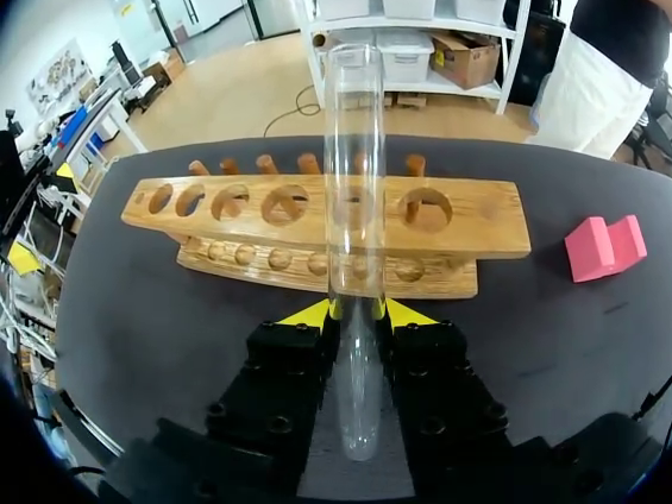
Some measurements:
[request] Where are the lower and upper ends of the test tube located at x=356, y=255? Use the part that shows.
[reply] x=362, y=460 and x=355, y=45
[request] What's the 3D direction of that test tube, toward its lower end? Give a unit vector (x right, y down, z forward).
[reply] x=0.01, y=1.00, z=0.08
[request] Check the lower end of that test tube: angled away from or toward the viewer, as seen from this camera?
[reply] away
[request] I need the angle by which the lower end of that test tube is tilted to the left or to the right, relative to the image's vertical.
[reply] 1 degree right
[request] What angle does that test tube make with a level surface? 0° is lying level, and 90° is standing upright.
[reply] 27 degrees
